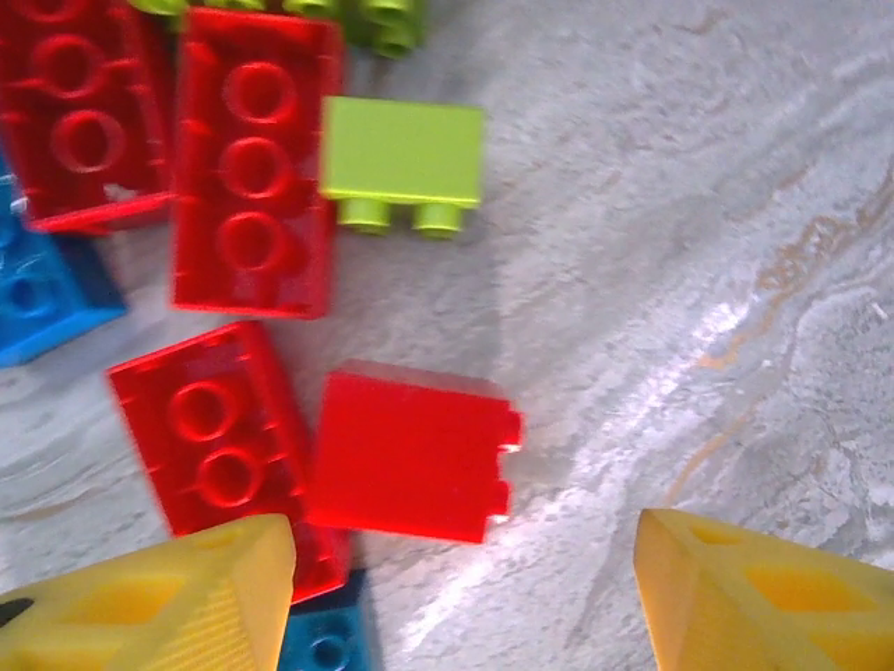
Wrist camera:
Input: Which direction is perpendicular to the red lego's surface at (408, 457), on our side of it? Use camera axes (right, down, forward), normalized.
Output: [0.04, 0.03, -1.00]
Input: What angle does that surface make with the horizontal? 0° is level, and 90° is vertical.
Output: 1 degree
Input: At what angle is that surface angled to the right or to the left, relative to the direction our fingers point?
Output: Right by 4 degrees
